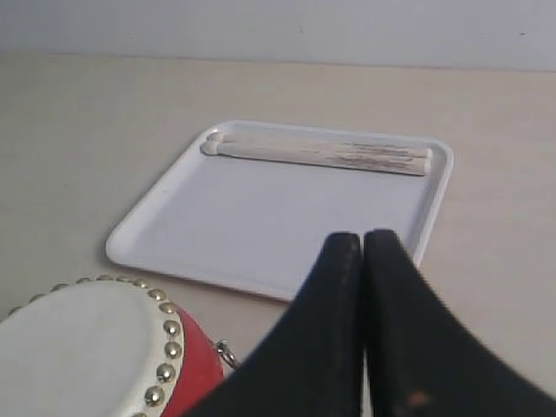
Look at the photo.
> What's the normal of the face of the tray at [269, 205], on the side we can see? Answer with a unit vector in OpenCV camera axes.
[-0.21, -0.73, -0.65]
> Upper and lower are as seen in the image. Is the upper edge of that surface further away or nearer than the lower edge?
Further away.
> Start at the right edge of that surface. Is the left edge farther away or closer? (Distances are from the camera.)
Farther away.
